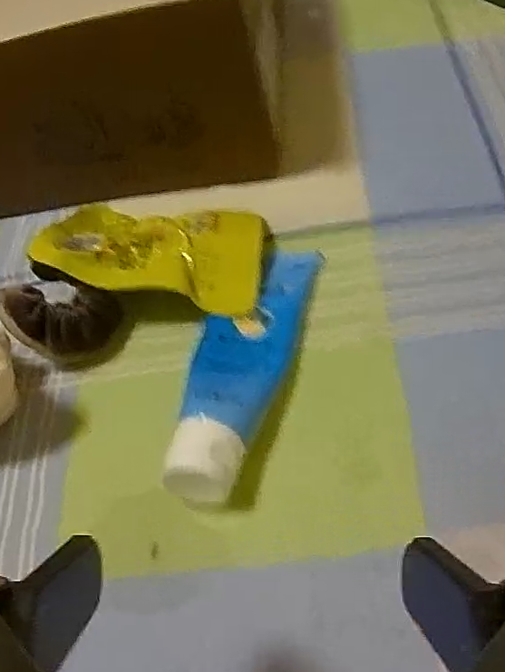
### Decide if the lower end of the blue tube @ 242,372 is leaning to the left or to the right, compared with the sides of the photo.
to the left

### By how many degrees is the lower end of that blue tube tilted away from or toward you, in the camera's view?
44 degrees toward me

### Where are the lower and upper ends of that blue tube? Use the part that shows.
181,497 and 303,246

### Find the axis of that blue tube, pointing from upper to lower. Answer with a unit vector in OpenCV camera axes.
x=-0.32, y=0.63, z=-0.70

